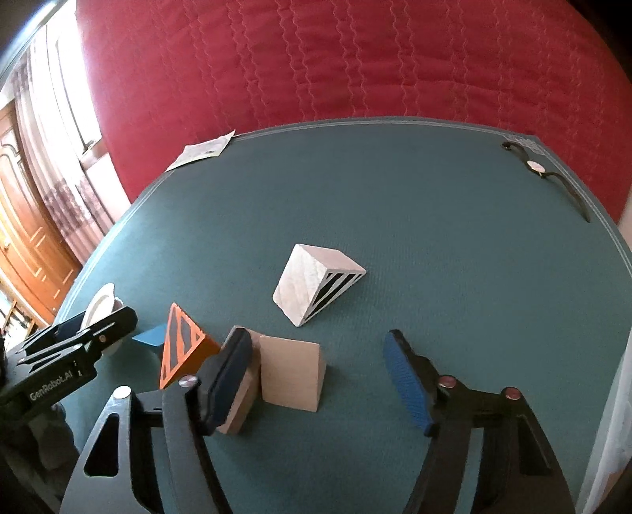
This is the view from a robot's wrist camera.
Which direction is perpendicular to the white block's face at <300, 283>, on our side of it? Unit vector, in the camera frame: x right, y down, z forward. (-0.66, -0.06, -0.75)
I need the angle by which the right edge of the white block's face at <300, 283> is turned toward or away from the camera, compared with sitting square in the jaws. toward the camera by 41°
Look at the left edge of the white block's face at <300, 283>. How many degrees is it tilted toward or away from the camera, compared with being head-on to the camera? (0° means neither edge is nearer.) away from the camera by 45°
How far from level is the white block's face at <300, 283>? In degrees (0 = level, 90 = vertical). 46°
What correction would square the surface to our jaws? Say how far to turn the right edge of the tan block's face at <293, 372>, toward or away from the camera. turn it away from the camera by 16°
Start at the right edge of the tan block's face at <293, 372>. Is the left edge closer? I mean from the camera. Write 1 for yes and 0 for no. 0
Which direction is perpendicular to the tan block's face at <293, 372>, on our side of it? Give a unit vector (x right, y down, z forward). (-0.27, 0.02, -0.96)
